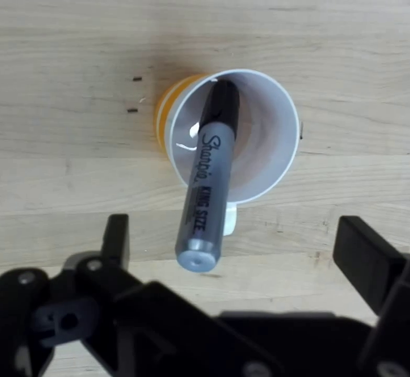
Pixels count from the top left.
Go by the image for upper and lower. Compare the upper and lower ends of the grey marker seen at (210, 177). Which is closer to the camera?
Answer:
Lower
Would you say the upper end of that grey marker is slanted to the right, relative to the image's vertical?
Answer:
Yes
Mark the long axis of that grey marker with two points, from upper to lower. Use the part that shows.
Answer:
(226, 80) and (195, 271)
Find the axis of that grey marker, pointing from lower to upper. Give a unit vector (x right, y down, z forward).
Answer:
[0.13, -0.73, 0.67]
